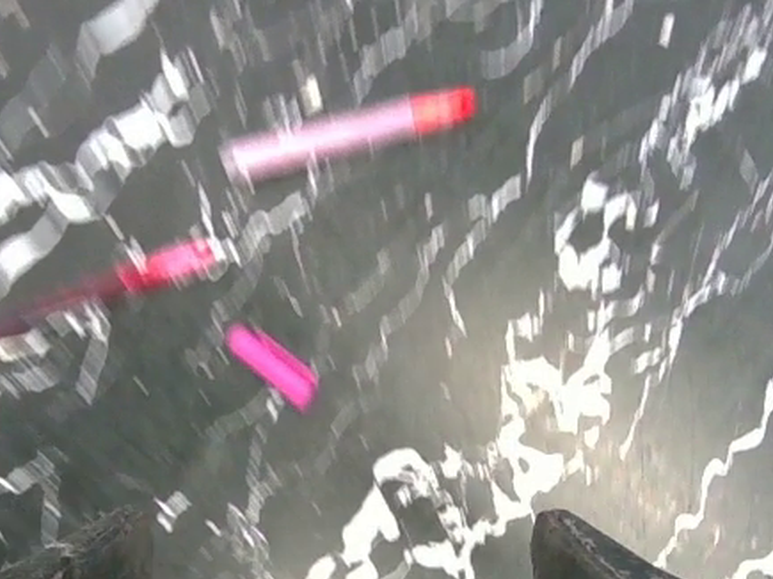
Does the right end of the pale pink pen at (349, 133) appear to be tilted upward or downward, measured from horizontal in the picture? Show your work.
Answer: Ends: right (476, 99); left (224, 166)
Result: Upward
